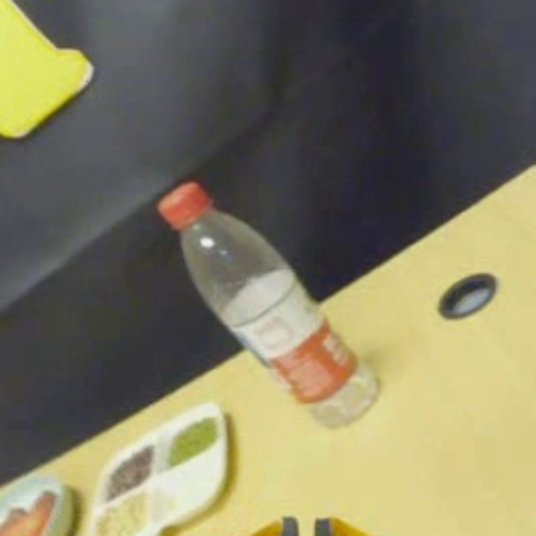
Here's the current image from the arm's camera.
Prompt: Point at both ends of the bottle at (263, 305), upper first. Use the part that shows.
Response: (171, 190) and (357, 416)

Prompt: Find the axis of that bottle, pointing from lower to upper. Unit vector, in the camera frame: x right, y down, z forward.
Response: [-0.56, -0.80, -0.22]

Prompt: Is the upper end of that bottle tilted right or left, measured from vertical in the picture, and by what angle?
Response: 39° left.

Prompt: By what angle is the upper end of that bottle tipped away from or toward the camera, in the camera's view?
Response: 16° toward the camera.

